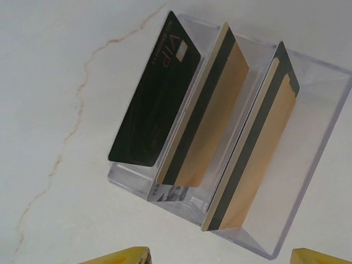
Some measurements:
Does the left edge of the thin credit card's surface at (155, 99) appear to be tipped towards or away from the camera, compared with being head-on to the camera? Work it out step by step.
Normal (right, down, forward): (0.83, 0.34, -0.44)
Result: Towards the camera.
